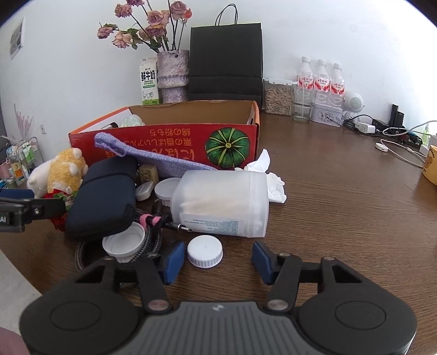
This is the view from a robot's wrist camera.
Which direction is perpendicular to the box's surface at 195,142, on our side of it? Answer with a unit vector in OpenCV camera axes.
x=-0.14, y=0.52, z=-0.84
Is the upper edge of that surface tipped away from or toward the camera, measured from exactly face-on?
toward
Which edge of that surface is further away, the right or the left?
left
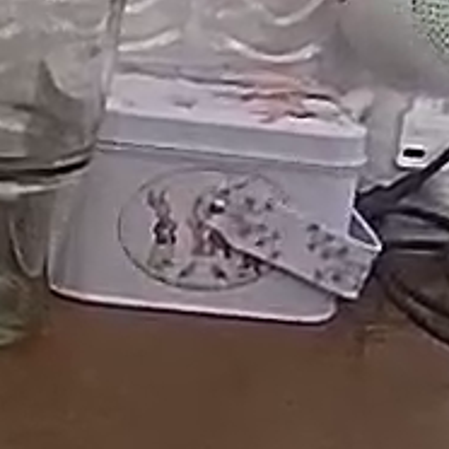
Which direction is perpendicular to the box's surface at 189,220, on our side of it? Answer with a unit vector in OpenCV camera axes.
x=0.27, y=0.23, z=-0.93
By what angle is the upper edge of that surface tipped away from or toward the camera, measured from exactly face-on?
toward by 13°
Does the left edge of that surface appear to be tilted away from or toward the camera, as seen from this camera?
toward
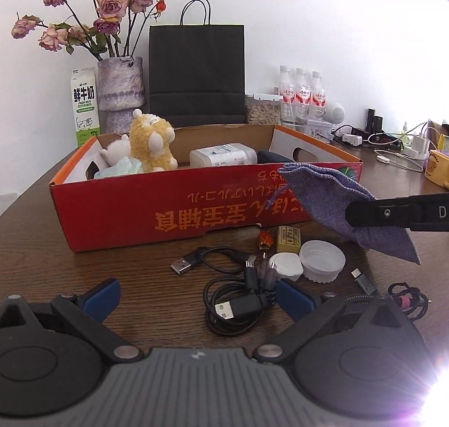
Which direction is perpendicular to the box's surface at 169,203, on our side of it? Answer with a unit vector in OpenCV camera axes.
x=0.30, y=0.53, z=-0.80
